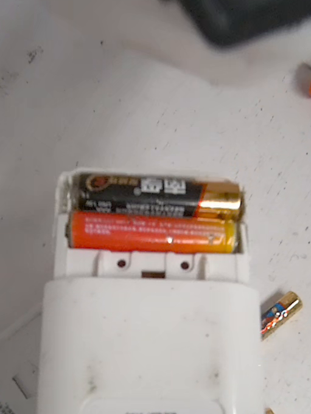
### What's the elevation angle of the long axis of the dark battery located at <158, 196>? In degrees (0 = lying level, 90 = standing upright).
5 degrees

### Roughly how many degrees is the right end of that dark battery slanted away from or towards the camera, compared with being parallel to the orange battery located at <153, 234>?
2 degrees towards

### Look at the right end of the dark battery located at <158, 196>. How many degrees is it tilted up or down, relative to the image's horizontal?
3 degrees down

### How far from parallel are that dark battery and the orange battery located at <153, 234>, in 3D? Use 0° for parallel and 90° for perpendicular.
3 degrees

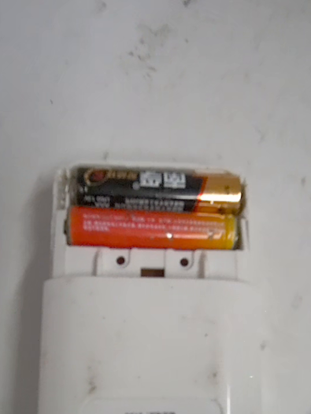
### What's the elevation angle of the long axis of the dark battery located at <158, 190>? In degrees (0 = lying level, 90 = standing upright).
7 degrees

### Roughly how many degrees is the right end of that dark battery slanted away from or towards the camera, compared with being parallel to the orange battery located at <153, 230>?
2 degrees towards

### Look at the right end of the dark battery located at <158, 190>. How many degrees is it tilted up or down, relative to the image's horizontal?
2 degrees down

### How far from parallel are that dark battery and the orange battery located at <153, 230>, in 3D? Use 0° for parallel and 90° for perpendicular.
2 degrees

